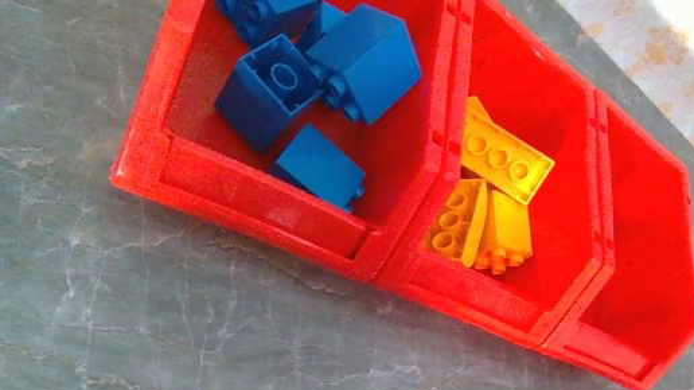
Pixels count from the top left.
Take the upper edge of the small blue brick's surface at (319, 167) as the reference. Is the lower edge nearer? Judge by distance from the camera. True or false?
True.
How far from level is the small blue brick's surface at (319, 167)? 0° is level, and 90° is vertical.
2°.
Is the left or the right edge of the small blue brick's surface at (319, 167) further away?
Right.
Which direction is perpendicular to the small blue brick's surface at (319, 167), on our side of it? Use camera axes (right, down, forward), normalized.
(0.46, -0.42, -0.78)
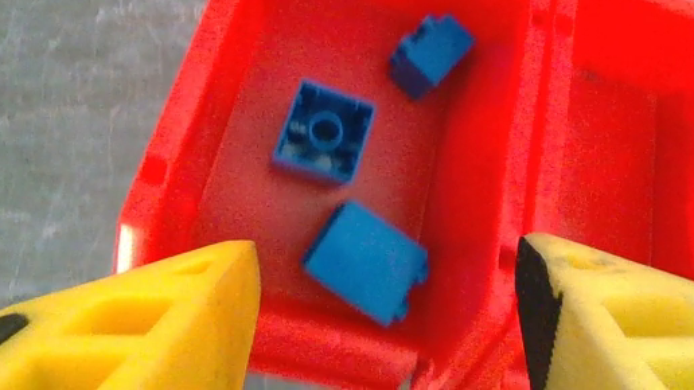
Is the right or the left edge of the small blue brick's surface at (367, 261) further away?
Right.
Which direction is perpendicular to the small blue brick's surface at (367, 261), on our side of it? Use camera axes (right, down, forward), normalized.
(0.17, -0.07, -0.98)
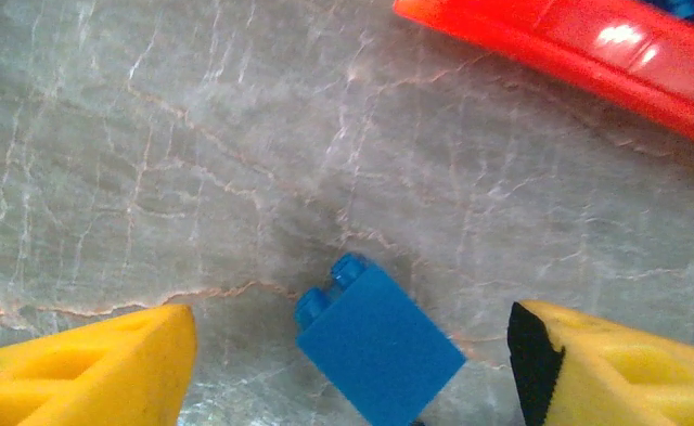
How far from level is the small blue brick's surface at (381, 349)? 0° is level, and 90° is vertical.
1°.
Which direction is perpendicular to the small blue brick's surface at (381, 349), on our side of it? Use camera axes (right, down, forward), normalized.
(0.07, -0.02, -1.00)
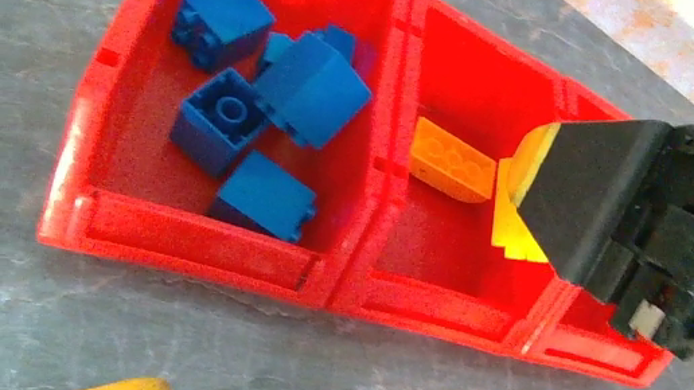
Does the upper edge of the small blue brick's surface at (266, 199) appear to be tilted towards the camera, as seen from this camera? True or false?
False.
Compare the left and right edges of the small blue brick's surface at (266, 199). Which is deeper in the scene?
Right.
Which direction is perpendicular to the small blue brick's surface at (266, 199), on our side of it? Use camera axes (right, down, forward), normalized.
(0.41, -0.35, -0.84)
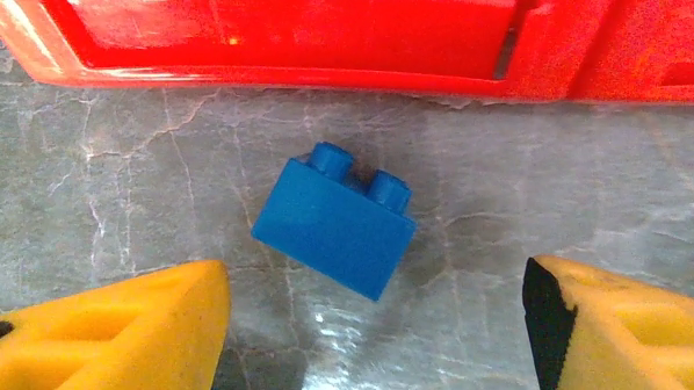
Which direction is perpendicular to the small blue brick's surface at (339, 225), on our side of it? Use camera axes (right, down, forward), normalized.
(-0.07, 0.15, -0.99)
